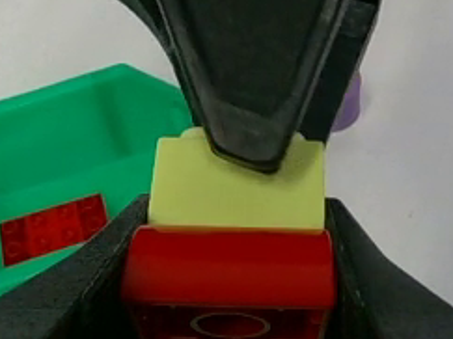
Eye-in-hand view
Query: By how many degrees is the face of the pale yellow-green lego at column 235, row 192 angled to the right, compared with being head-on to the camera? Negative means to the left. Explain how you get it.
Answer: Normal (right, down, forward): (-0.05, -0.50, -0.86)
Result: -2
